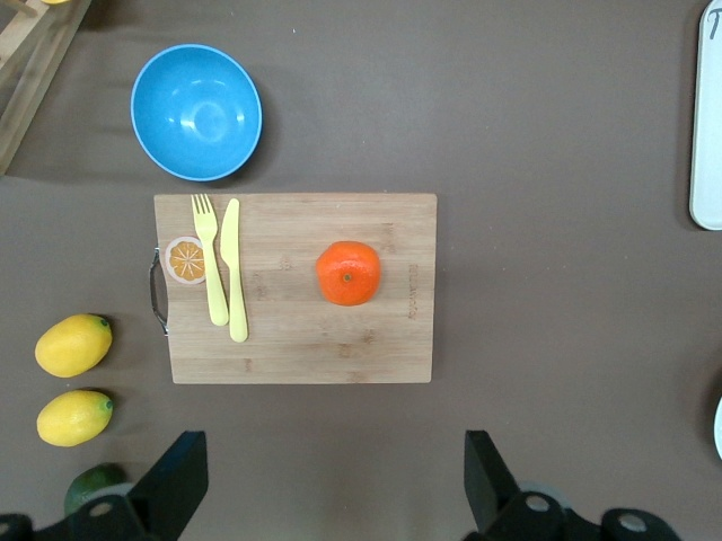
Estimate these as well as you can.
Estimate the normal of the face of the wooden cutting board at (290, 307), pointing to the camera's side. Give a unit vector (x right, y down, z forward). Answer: [0.01, 0.19, -0.98]
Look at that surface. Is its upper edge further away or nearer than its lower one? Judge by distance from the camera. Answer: Nearer
